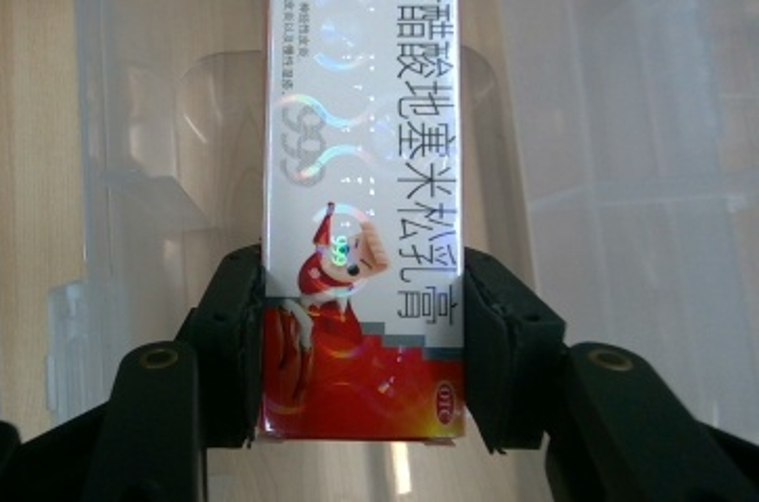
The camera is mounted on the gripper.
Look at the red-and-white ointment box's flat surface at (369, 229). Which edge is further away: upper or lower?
the upper edge

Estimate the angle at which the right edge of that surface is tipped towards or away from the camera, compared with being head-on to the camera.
5° away from the camera

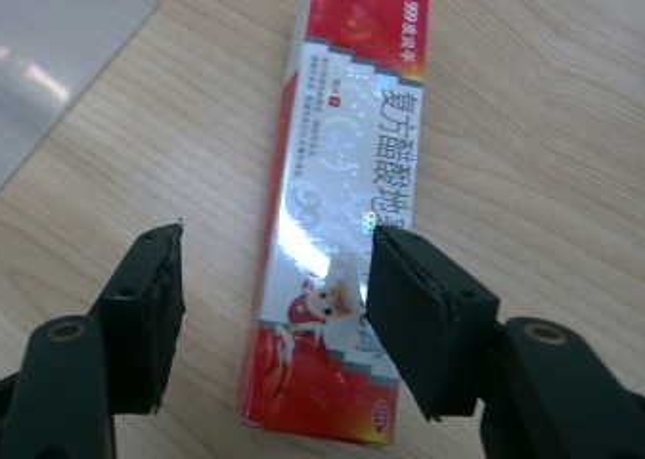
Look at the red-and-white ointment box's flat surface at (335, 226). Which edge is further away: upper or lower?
the upper edge

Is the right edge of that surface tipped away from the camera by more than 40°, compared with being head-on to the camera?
no

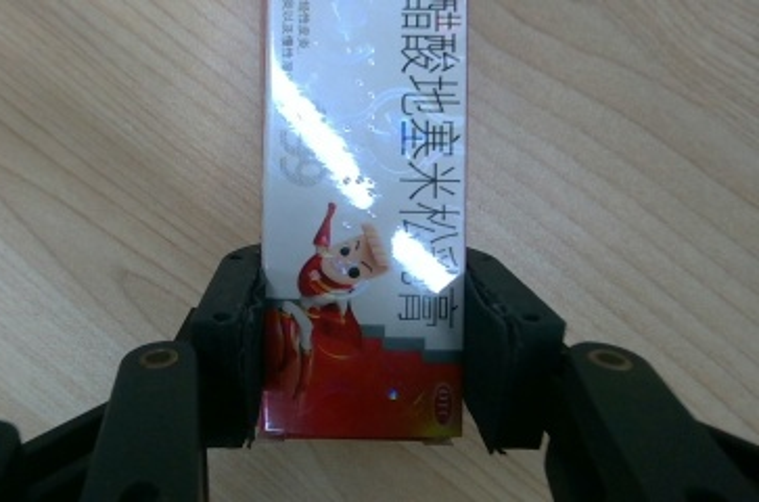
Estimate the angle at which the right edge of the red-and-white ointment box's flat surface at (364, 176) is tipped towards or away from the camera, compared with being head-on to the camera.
3° away from the camera

